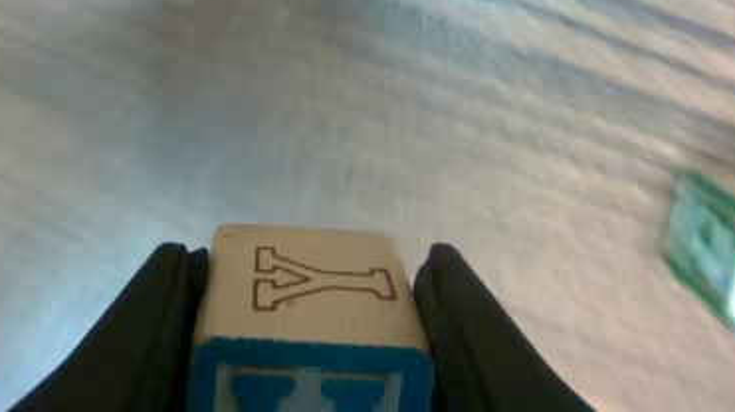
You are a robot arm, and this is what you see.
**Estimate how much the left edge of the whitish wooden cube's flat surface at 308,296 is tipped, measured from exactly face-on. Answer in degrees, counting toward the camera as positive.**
6

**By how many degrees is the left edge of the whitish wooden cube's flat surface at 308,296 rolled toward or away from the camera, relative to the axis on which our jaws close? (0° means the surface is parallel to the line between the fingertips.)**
2 deg toward

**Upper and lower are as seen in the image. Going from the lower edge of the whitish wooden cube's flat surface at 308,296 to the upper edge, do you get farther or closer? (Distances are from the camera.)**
farther

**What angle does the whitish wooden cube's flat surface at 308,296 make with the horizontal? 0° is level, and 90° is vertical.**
90 deg

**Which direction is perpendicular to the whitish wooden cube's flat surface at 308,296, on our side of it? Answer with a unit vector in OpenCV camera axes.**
x=0.09, y=-0.90, z=-0.43

